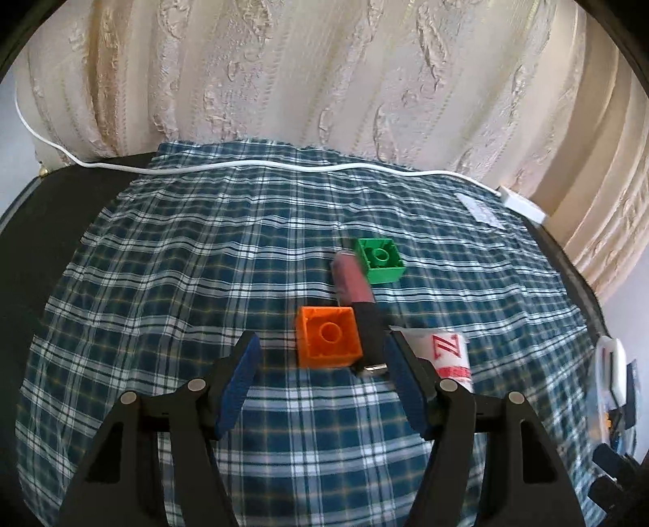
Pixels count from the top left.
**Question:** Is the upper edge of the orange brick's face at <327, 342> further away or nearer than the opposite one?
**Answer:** Further away

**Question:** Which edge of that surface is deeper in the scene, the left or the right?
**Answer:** The right edge

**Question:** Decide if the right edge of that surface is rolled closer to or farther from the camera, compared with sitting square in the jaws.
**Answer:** Farther from the camera

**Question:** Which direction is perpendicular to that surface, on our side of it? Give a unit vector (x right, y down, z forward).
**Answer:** [0.28, -0.63, -0.73]

